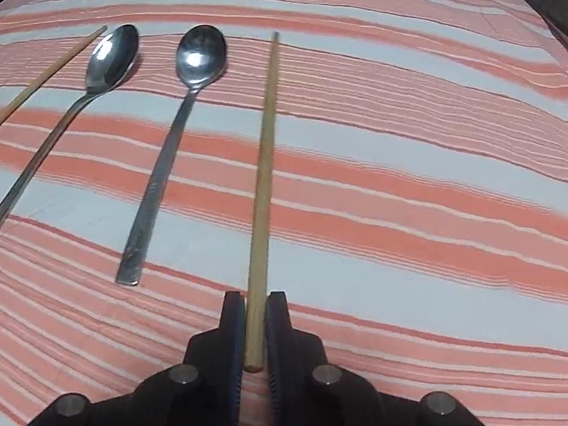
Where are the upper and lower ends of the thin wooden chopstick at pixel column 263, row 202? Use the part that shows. column 274, row 32 and column 249, row 371
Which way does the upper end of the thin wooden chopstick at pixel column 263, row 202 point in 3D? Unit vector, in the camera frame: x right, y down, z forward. x=0.02, y=-0.78, z=0.62
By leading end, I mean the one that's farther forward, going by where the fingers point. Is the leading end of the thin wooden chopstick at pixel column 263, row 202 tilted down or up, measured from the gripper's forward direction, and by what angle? Up by 35°.
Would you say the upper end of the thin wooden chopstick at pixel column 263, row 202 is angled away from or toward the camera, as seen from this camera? Away from the camera.
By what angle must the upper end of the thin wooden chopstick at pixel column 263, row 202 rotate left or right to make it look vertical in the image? Turn it left by 4°.
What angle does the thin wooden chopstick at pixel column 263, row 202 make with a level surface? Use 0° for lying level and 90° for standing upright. 1°.
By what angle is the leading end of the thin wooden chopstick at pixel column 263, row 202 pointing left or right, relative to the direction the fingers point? Right by 5°.
